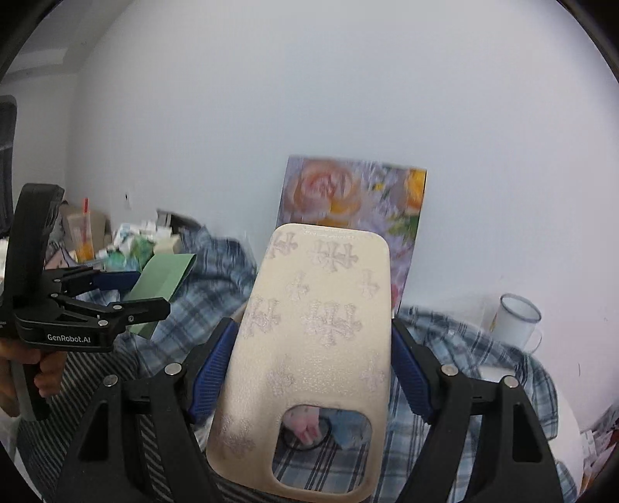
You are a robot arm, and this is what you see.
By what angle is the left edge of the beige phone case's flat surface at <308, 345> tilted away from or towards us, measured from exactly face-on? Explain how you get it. Normal (right, down, forward): x=-0.01, y=-0.63, z=-0.77
Result: away by 1 deg
